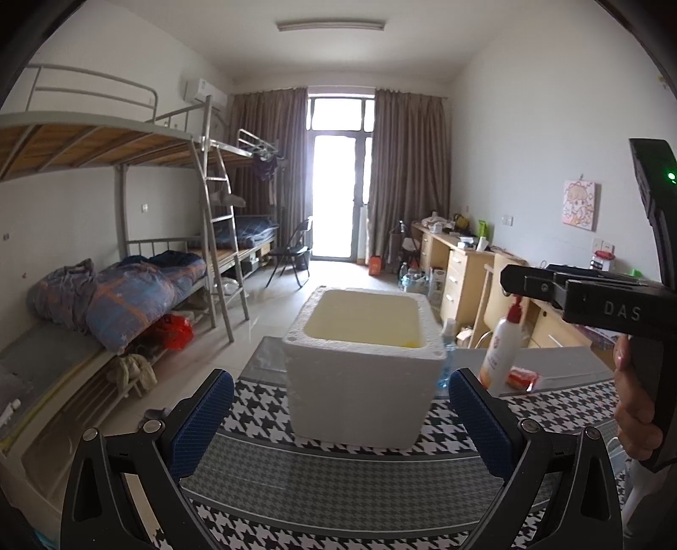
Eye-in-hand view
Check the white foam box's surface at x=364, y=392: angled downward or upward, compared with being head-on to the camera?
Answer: downward
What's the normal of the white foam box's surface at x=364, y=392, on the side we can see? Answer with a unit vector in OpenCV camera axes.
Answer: [-0.15, 0.31, -0.94]
